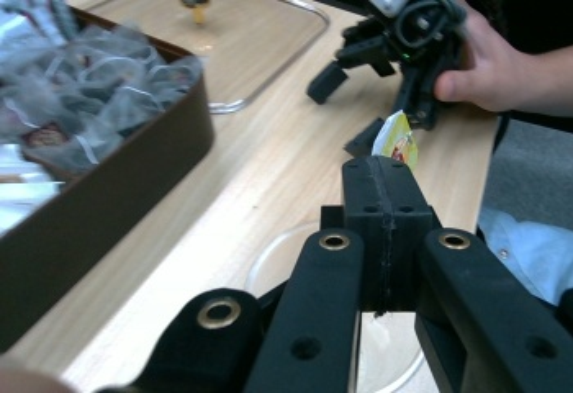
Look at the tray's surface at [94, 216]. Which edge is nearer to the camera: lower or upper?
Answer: upper
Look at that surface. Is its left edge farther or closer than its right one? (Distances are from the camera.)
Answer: closer
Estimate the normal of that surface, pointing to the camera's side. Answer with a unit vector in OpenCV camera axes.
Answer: (0.87, 0.38, -0.32)
